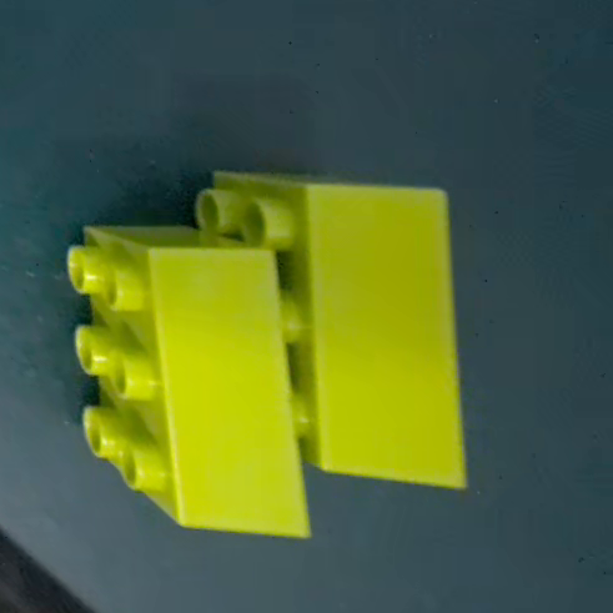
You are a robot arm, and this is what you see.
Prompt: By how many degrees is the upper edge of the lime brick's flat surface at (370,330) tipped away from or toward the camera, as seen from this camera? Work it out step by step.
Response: Normal (right, down, forward): x=0.47, y=0.14, z=-0.87
Result: toward the camera by 10°

